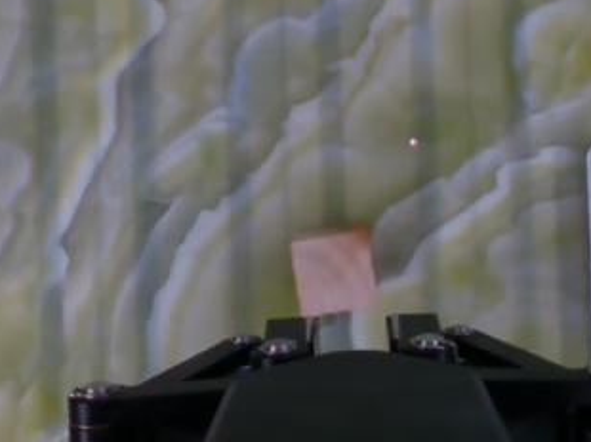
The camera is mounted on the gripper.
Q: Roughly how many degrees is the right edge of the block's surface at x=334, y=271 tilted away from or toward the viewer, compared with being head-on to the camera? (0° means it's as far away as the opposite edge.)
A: 1 degree toward the viewer
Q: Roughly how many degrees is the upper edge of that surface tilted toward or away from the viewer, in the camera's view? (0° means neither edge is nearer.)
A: 9 degrees toward the viewer
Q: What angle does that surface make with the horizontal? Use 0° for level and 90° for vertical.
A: 0 degrees
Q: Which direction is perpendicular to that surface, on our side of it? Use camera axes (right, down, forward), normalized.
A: (-0.06, 0.09, -0.99)
